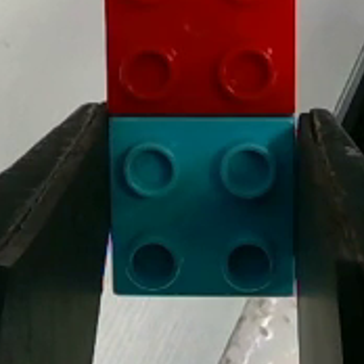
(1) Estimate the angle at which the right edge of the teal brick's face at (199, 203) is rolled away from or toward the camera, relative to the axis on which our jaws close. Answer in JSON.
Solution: {"direction": "away", "degrees": 1}
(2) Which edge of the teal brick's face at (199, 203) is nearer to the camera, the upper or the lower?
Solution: upper
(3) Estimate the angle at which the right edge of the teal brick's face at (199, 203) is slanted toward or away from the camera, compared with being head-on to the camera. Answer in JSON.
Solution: {"direction": "toward", "degrees": 1}
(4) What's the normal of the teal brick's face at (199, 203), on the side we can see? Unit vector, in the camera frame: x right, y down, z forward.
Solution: (-0.04, 0.22, -0.97)
